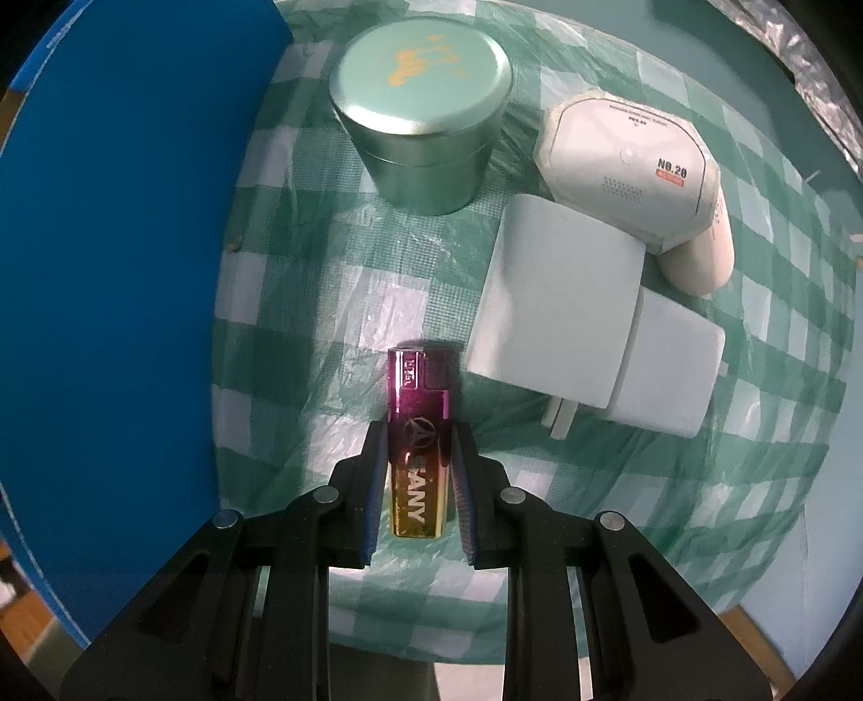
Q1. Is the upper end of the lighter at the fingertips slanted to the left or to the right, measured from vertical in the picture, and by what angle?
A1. 0 deg

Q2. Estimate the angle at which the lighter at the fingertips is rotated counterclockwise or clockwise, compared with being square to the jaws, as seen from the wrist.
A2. 0 deg

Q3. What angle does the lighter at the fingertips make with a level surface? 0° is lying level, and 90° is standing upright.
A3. 3 deg

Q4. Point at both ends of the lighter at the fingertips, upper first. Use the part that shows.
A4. (418, 346) and (418, 537)

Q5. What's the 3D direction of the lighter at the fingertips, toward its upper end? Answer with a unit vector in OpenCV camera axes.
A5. (0.01, -1.00, -0.05)

